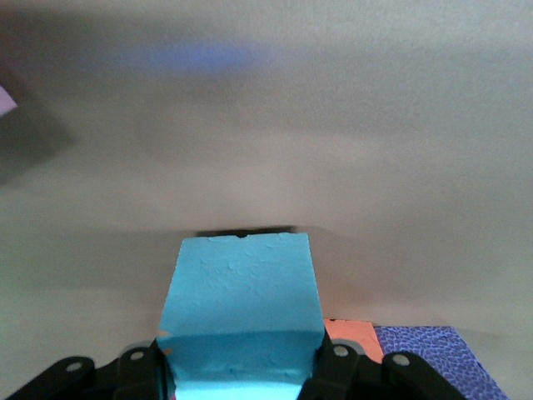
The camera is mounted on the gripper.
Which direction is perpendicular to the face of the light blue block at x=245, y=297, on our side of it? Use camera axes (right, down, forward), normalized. [-0.02, -0.84, -0.54]
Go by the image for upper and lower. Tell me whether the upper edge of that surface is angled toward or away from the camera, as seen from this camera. Away from the camera
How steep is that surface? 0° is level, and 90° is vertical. 89 deg
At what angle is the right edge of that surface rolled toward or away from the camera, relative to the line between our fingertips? 0 deg
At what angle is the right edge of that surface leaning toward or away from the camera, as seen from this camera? Toward the camera by 4 deg
